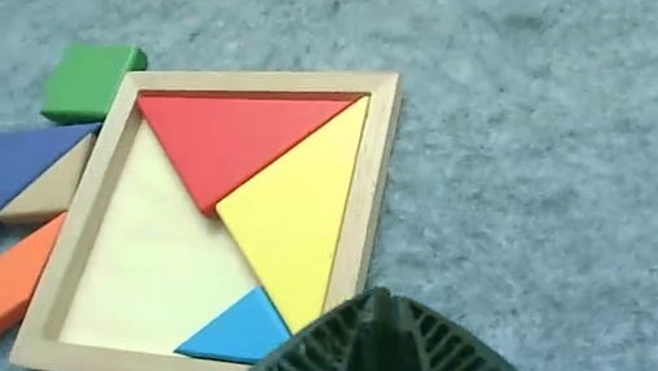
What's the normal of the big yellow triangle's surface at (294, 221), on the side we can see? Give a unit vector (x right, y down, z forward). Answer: (-0.34, -0.43, -0.84)
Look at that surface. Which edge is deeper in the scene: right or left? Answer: the left edge
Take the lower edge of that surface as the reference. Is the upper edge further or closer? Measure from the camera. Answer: further
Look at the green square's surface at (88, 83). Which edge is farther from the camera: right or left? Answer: the left edge
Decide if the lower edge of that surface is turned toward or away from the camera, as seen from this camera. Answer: toward the camera
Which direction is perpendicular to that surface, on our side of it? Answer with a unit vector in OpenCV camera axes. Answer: (-0.33, -0.42, -0.85)
